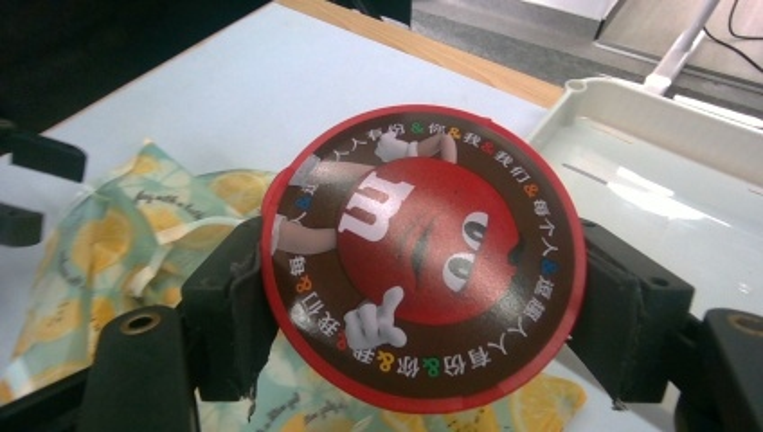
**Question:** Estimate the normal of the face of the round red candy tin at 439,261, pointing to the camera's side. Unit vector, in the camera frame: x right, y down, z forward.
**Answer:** x=-0.03, y=-0.31, z=-0.95

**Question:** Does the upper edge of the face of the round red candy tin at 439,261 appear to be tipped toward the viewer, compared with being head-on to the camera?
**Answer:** No

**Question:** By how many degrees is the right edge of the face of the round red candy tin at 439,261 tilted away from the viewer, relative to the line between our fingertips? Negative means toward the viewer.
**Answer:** -2

